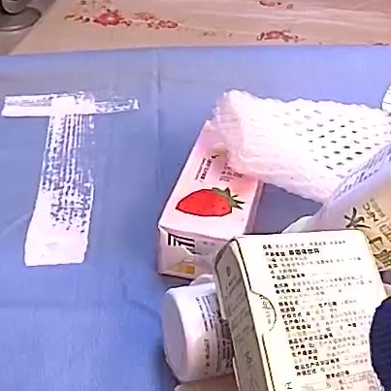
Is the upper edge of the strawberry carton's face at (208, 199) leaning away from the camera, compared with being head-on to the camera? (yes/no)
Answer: Yes.
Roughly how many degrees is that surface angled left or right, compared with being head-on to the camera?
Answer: Right by 7°.
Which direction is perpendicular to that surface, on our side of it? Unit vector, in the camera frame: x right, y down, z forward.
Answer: x=0.06, y=-0.80, z=-0.60
